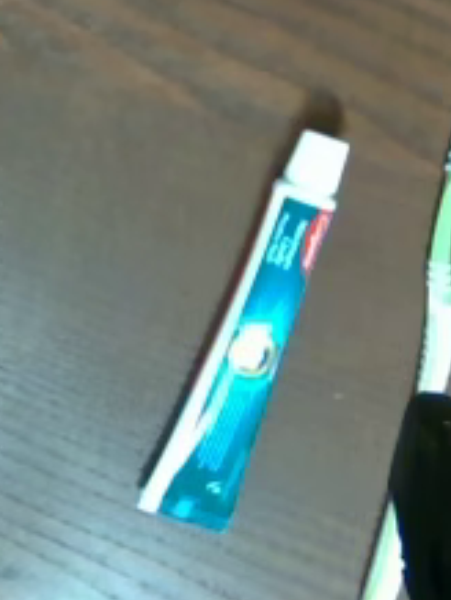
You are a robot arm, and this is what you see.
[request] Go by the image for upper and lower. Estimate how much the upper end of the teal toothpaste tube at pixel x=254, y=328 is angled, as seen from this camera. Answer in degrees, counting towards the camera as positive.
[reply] 15
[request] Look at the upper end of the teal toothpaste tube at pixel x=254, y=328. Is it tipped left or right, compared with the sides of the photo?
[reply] Right
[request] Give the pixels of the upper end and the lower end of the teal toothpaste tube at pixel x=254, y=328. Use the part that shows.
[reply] x=323, y=135 and x=181, y=528
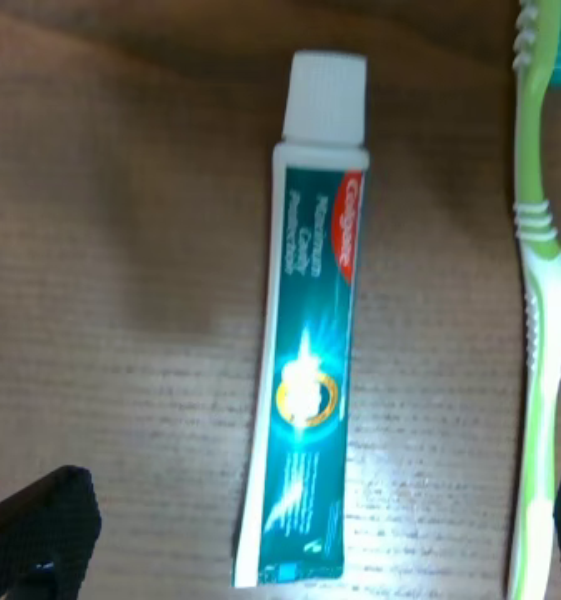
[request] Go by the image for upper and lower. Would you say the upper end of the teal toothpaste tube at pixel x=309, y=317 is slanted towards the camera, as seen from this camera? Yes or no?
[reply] Yes
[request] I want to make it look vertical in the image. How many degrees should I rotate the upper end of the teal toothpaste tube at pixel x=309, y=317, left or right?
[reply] Turn it 5° left
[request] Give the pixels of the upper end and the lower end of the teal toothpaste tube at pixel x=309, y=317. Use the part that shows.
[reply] x=331, y=52 and x=287, y=590
